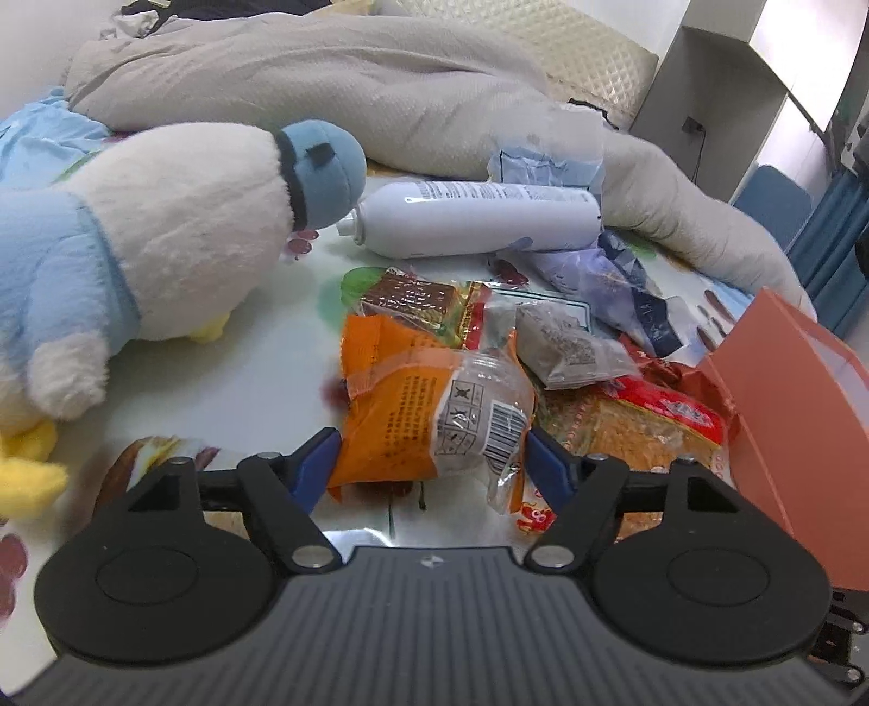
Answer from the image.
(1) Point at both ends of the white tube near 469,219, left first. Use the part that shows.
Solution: 337,227 and 600,220
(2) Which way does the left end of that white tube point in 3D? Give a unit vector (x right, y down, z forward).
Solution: [-0.93, 0.16, -0.34]
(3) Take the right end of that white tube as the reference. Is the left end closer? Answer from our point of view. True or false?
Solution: true
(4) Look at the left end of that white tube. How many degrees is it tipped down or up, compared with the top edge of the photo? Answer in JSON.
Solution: {"direction": "down", "degrees": 2}
